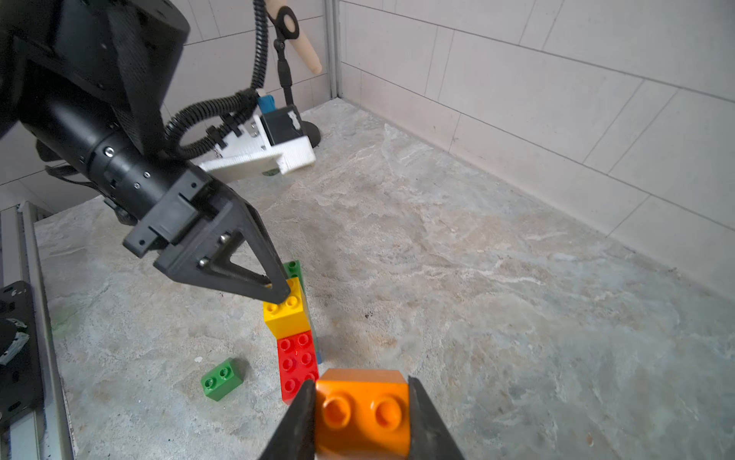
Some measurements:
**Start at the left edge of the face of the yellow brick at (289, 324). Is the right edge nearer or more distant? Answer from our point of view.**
more distant

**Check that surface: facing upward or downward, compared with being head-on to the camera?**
down

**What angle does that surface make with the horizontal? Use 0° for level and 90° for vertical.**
90 degrees

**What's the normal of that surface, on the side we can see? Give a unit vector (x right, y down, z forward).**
[0.30, 0.71, -0.64]

